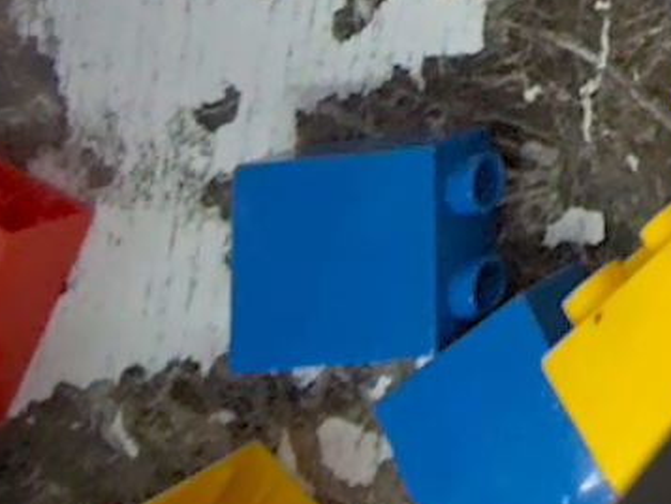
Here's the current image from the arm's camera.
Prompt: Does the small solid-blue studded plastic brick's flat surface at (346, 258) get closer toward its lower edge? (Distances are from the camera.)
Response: nope

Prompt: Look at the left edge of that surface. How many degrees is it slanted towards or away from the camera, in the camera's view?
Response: 40° away from the camera

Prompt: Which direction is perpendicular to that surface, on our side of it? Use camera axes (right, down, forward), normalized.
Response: (-0.64, 0.20, -0.74)

